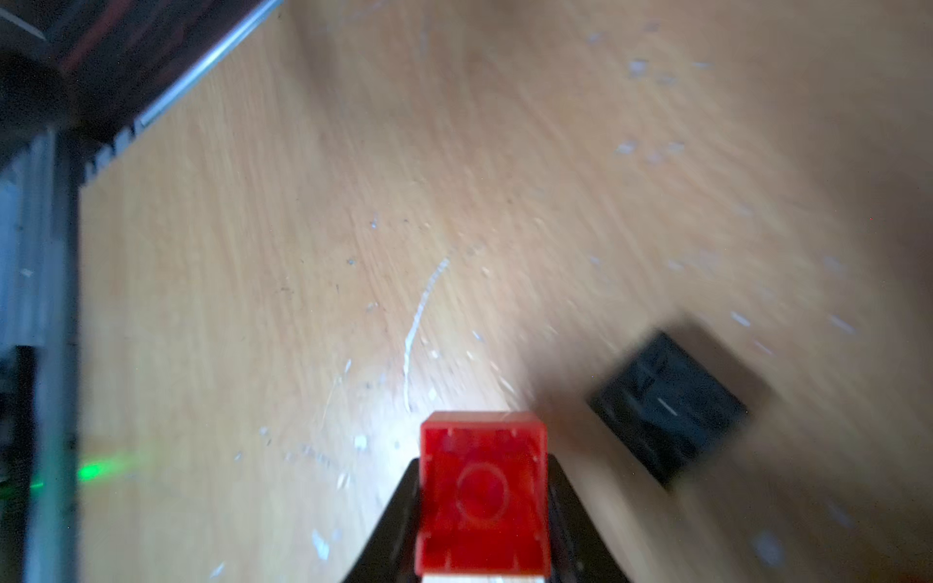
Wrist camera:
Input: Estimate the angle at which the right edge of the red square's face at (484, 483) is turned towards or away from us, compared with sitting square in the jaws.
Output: towards us by 3 deg
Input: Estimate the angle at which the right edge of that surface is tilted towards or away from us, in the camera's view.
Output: towards us by 2 deg
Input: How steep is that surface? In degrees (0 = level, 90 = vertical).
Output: 16 deg
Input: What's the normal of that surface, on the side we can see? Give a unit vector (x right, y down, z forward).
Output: [-0.08, -0.19, -0.98]
